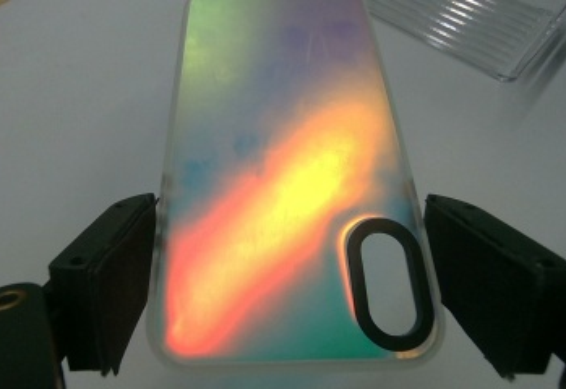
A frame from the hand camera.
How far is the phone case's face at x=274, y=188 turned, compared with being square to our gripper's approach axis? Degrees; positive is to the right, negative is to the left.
-2

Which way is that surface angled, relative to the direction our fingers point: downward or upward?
upward

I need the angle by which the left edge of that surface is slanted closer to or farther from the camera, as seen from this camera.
2 degrees closer to the camera

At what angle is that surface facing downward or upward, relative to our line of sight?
28 degrees upward

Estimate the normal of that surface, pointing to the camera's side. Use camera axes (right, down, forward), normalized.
(0.05, -0.46, -0.88)

